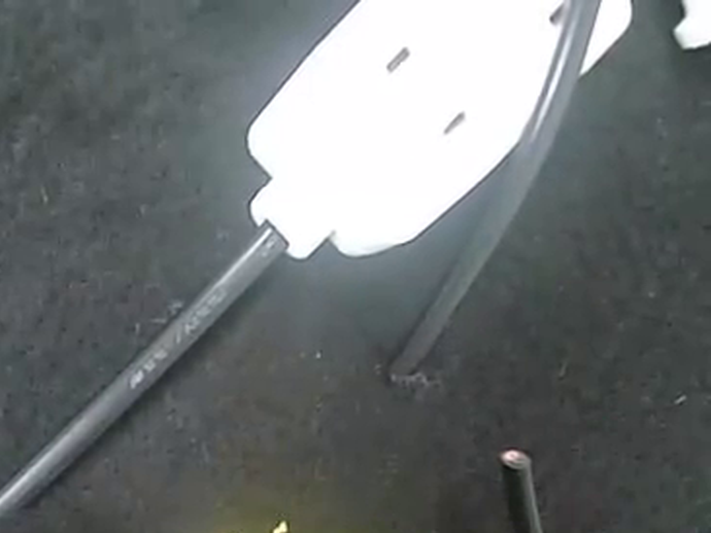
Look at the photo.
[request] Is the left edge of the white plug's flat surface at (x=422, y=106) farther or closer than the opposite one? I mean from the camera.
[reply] Closer
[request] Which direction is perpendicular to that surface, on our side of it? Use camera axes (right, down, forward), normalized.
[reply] (0.36, -0.01, -0.93)
